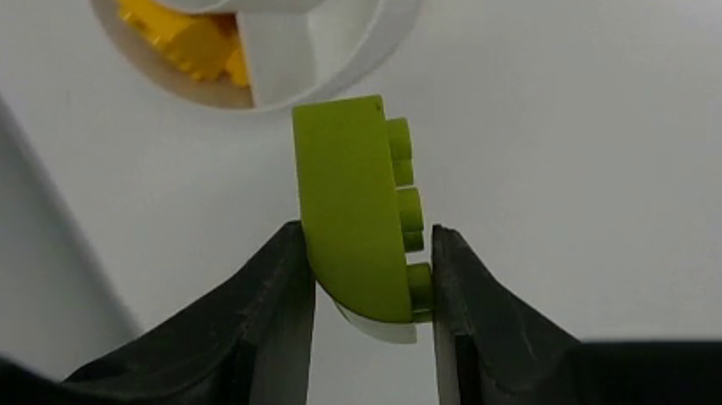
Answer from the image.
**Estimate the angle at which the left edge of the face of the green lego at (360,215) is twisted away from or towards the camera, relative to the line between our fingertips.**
4 degrees away

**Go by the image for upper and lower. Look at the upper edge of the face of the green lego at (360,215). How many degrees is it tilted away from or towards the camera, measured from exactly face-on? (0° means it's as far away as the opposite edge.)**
3 degrees away

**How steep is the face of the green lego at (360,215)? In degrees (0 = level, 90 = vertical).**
24 degrees

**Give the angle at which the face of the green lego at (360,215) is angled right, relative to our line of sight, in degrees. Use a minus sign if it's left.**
-7

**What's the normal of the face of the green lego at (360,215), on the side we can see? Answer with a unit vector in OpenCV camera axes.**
x=-0.13, y=-0.08, z=-0.99

